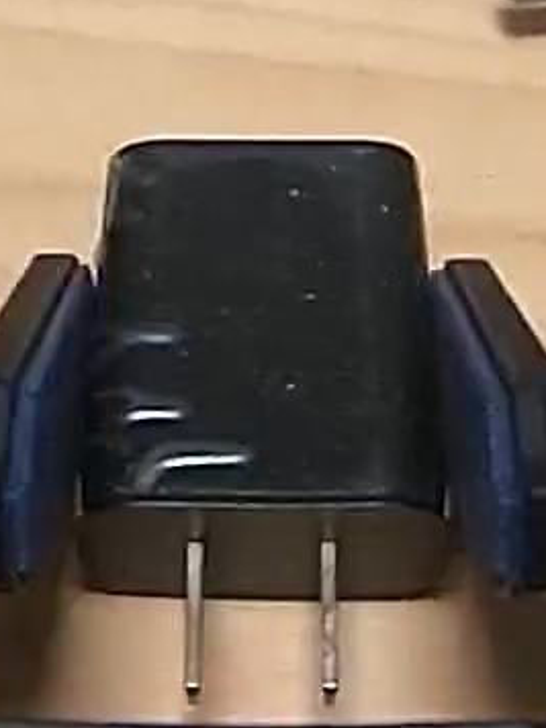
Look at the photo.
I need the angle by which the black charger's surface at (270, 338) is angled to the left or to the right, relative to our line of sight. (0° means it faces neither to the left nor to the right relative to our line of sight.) left by 2 deg
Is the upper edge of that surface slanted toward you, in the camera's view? no
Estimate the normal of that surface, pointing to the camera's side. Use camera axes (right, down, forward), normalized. x=-0.02, y=-0.58, z=-0.81
